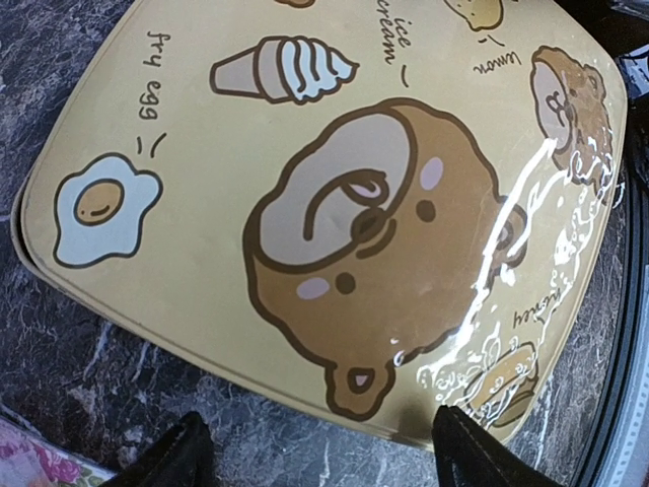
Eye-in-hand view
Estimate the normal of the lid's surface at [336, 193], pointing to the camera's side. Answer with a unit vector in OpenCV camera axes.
[0.19, -0.05, -0.98]
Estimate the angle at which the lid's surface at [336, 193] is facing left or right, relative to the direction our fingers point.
Right by 12°
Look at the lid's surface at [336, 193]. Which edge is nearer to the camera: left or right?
The left edge
